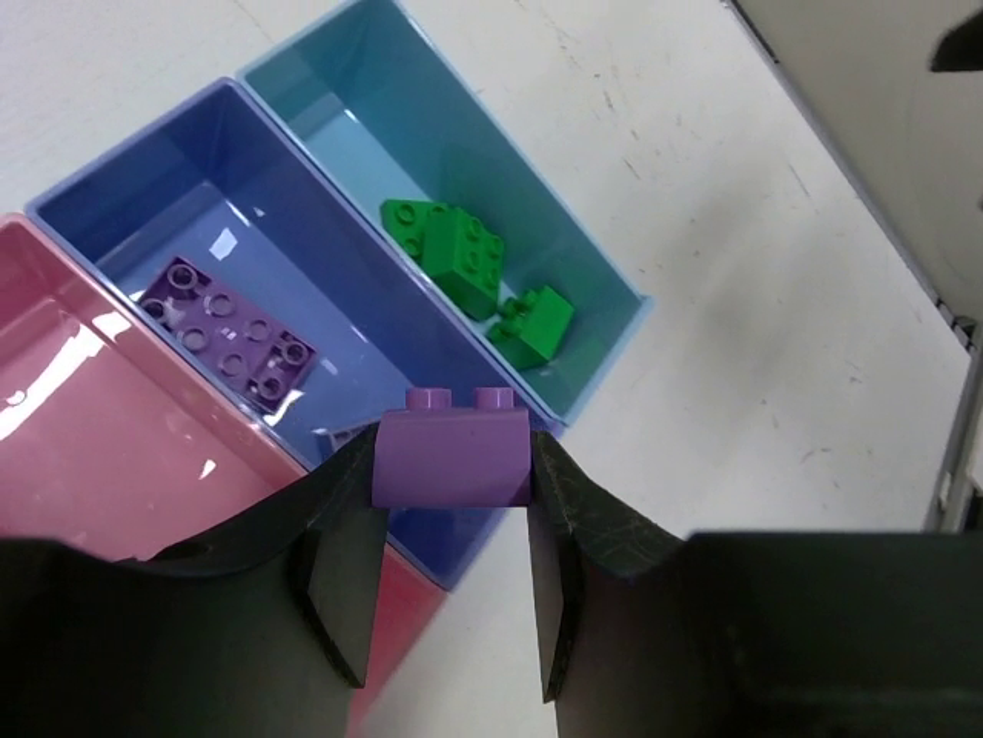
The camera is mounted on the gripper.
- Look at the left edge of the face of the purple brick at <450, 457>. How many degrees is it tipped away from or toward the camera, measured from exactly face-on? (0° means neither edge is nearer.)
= Away by 4 deg.
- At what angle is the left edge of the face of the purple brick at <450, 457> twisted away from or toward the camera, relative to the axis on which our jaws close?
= Away by 1 deg.
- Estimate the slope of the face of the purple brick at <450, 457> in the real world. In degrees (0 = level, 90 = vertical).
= 31 deg.
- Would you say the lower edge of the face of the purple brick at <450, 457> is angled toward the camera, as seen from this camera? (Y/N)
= Y
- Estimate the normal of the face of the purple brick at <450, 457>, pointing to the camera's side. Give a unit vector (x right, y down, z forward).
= (-0.01, -0.30, -0.95)
